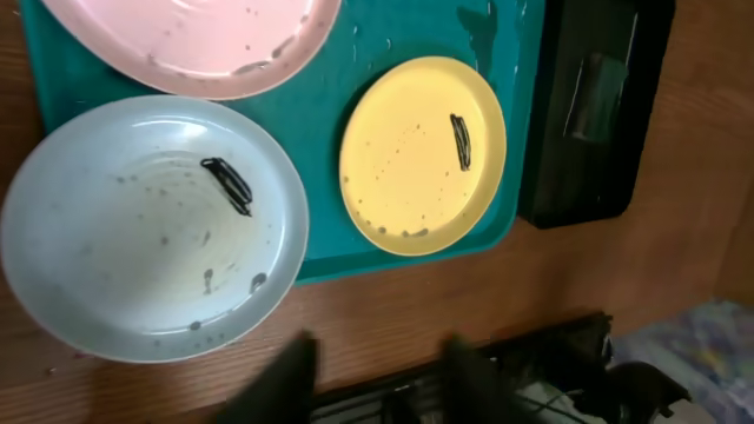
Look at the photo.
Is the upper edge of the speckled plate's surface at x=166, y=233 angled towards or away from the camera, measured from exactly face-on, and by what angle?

13 degrees towards

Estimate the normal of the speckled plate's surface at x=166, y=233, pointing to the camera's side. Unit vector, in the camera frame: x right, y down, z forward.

[0.55, 0.18, -0.82]

